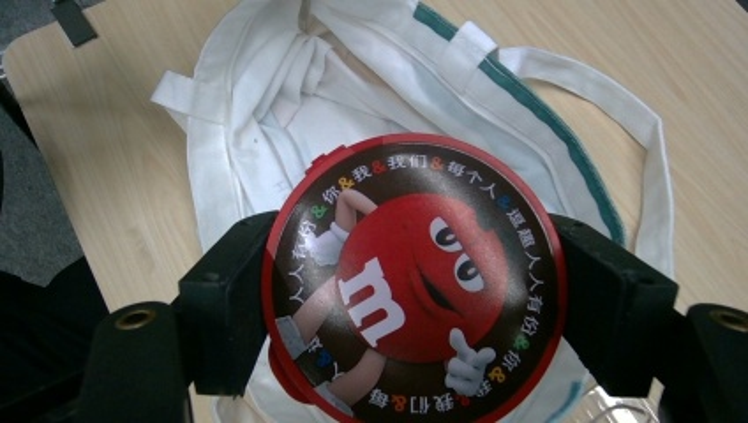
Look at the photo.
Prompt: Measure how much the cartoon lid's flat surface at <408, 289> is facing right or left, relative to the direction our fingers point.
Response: 0 degrees

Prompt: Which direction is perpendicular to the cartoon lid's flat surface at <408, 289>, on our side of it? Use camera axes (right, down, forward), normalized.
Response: (0.01, -0.07, -1.00)

